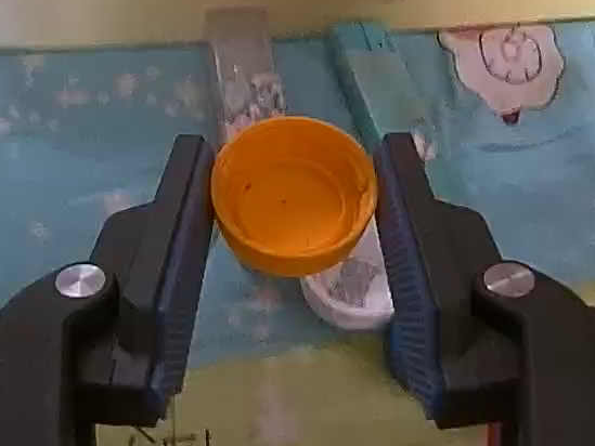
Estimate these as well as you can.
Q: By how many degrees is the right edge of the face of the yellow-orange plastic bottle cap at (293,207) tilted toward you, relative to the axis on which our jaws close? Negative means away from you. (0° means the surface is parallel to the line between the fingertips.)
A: -5
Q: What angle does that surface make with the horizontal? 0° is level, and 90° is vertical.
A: 6°.
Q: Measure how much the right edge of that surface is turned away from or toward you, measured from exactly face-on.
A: Away from me by 6°.
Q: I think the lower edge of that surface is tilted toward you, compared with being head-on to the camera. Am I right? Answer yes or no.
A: Yes.
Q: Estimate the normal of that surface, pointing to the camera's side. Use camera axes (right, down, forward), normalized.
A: [0.10, -0.39, -0.92]
